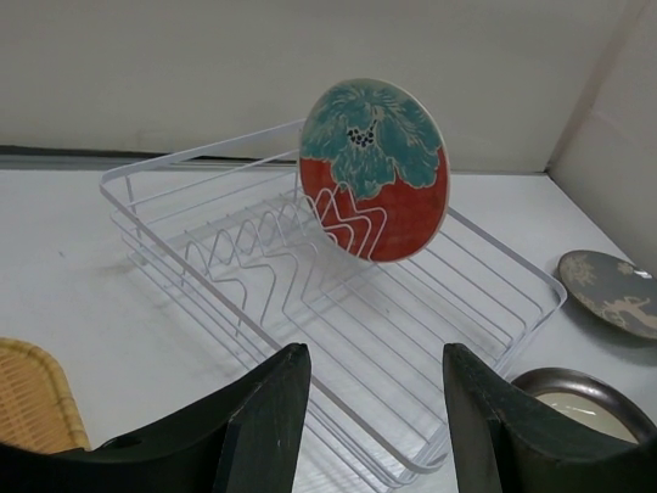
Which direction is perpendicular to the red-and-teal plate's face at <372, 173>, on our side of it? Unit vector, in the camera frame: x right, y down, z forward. [-0.64, 0.27, -0.72]
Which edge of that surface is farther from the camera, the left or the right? Left.
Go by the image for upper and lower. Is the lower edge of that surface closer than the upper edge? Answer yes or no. No.
